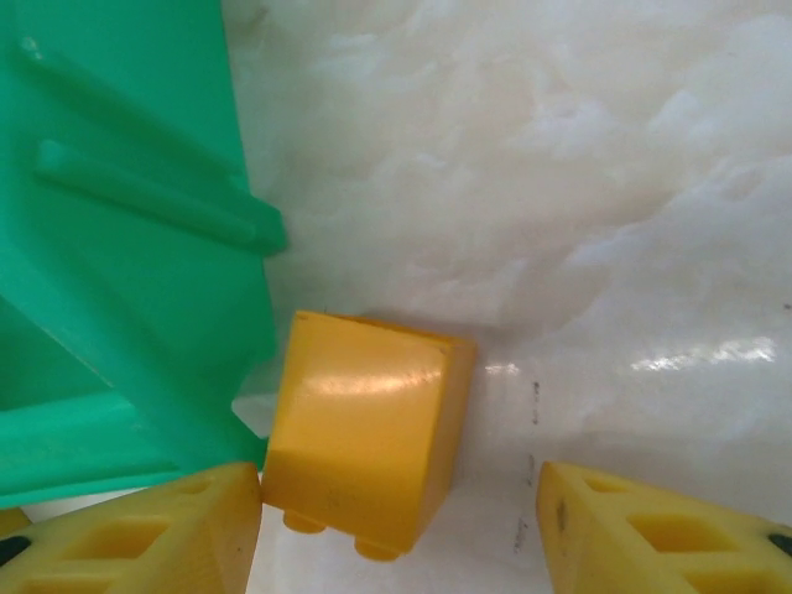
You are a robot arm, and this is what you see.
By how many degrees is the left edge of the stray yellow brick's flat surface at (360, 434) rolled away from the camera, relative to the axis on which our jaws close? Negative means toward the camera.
16
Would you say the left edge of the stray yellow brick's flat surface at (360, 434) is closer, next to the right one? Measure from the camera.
No
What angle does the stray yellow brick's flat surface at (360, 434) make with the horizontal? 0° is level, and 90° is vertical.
2 deg
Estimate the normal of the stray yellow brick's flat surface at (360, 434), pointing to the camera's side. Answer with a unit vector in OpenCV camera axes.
[-0.27, -0.07, -0.96]
